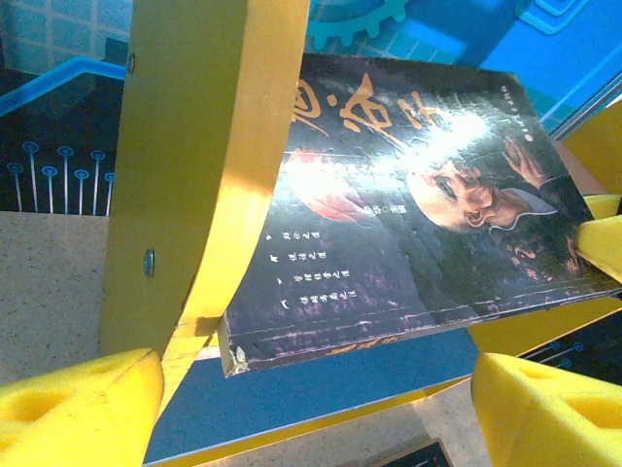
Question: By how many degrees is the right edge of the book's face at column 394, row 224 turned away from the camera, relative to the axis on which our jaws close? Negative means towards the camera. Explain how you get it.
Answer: Normal (right, down, forward): [0.36, -0.43, -0.83]
Line between the fingertips: [1.00, 0.00, -0.02]
Result: 22

